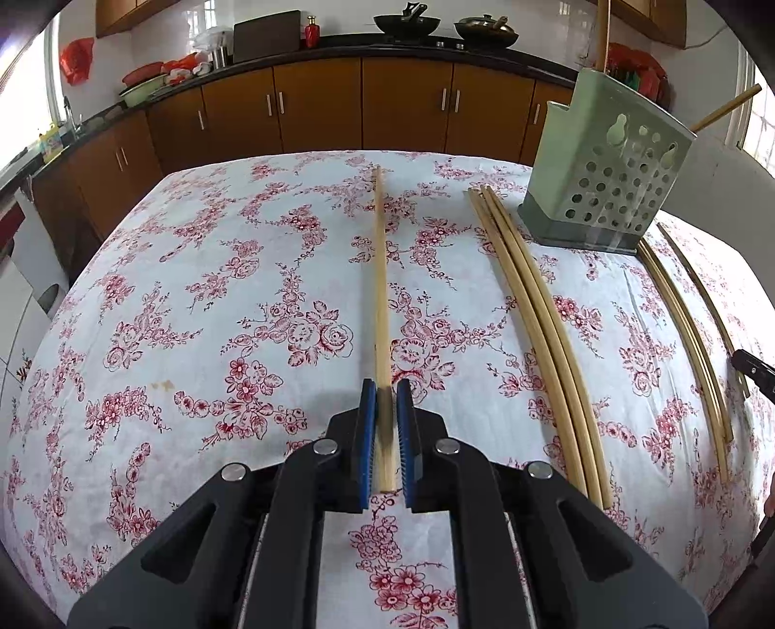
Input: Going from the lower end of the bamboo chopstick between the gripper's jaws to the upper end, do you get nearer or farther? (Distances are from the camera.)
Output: Farther
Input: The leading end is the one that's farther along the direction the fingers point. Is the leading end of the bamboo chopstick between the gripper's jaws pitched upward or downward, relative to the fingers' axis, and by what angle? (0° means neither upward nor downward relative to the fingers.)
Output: 36° upward
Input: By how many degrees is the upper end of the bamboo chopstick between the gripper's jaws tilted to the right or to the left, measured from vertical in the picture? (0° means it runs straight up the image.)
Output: 1° to the left
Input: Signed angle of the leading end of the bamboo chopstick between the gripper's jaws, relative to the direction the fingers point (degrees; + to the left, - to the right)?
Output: 2
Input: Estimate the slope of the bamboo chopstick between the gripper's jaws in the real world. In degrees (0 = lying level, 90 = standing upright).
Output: 1°
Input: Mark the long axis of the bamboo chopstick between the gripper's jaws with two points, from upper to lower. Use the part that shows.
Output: 378,166 and 387,491
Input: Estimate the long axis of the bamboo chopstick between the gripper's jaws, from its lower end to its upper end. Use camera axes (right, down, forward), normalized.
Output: [-0.03, -0.78, 0.62]
